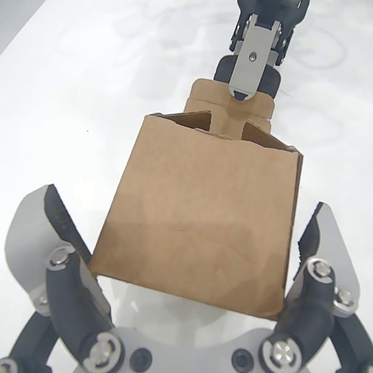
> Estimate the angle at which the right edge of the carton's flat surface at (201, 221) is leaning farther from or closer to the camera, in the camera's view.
5° farther
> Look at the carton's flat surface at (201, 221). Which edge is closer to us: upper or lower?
Lower
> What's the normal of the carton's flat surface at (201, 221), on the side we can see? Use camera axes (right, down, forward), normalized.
[0.02, -0.38, -0.93]
